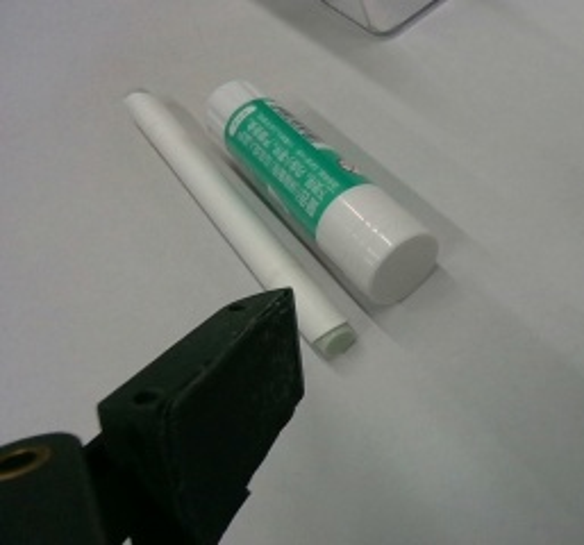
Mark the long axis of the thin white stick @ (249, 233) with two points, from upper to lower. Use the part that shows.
(129, 94) and (347, 348)

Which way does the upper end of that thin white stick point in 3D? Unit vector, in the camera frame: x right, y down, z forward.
x=-0.50, y=-0.61, z=0.62

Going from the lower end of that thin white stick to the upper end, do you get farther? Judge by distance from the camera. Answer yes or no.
yes

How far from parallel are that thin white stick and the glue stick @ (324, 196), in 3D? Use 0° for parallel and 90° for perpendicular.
3 deg

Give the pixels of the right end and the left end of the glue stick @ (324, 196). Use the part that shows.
(419, 283) and (213, 93)

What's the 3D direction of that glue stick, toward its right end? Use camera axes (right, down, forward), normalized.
x=0.53, y=0.60, z=-0.59

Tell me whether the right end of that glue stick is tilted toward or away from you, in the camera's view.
toward

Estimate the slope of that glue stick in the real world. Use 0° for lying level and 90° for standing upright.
1 deg

